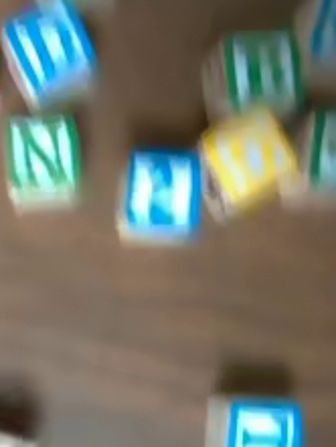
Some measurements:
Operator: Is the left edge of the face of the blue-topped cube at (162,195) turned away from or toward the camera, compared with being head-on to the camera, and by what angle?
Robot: toward by 12°
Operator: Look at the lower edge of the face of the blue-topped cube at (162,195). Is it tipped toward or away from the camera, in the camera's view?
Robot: toward
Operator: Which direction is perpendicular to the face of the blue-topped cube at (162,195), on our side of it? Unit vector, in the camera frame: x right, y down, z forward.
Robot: [0.22, -0.13, -0.97]
